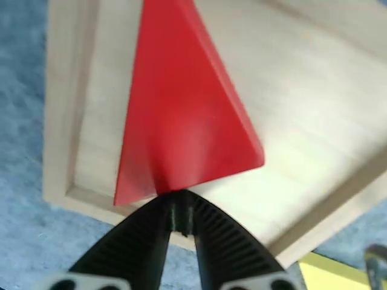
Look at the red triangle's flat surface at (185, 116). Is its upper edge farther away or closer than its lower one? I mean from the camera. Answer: Closer
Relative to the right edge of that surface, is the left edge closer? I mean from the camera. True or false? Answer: False
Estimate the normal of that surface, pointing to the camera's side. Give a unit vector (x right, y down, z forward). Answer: (-0.17, 0.62, -0.76)
